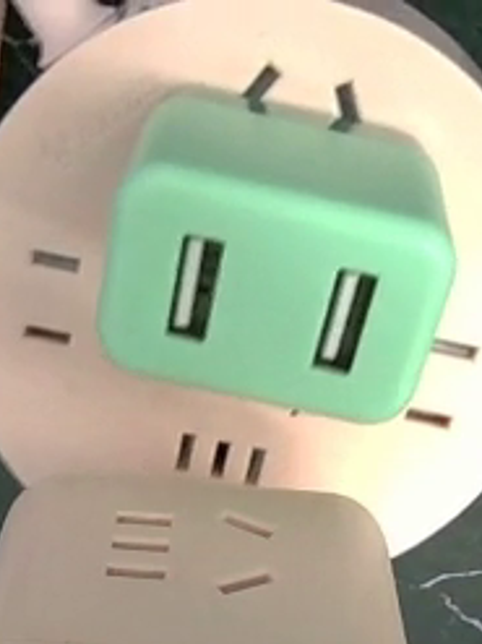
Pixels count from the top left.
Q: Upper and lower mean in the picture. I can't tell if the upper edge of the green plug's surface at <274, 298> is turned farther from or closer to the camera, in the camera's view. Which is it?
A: closer
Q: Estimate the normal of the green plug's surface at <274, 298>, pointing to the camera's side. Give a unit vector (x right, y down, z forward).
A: [-0.03, 0.33, -0.94]
